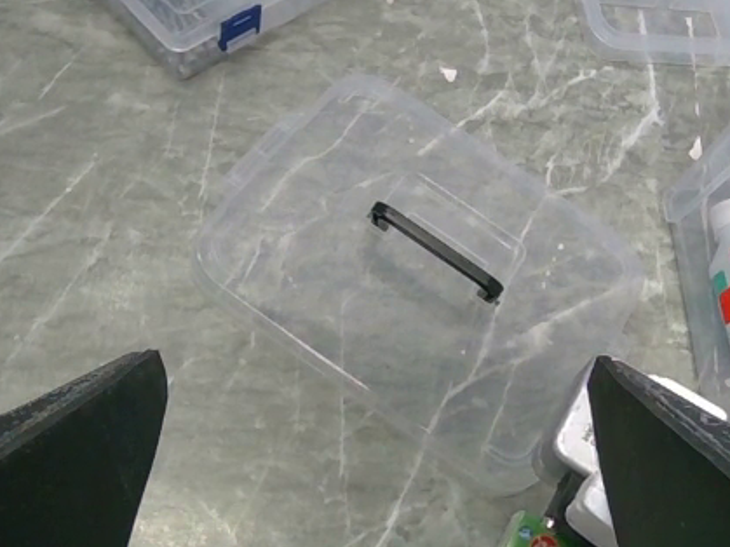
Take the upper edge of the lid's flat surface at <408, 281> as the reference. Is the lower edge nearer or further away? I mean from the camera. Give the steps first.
Normal (right, down, forward): [0.17, -0.41, -0.90]
Result: nearer
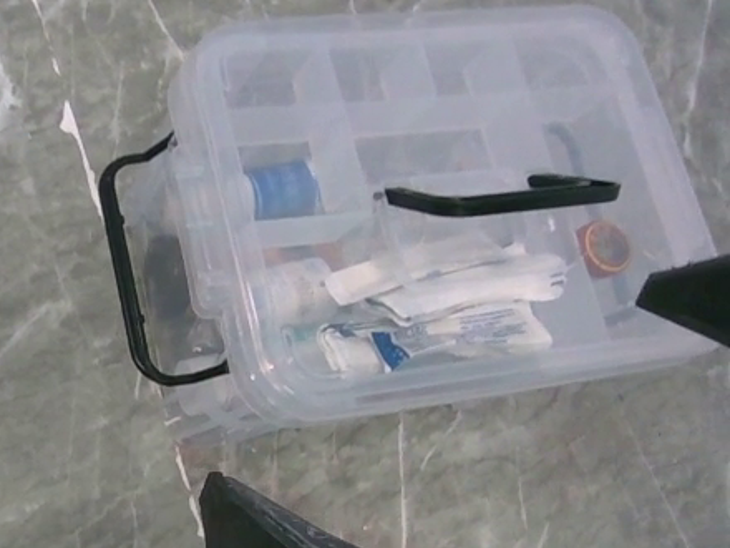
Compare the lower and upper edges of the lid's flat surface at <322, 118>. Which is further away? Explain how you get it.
Normal (right, down, forward): [0.55, -0.29, -0.78]
Result: upper
